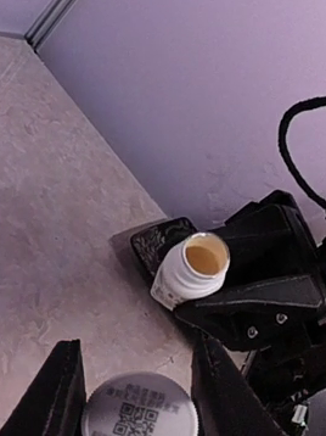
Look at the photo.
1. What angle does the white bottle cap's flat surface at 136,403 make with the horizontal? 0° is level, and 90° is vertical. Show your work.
Normal (right, down, forward): [0.04, -0.59, -0.80]
Up: [0.67, -0.59, -0.45]
Result: 42 degrees
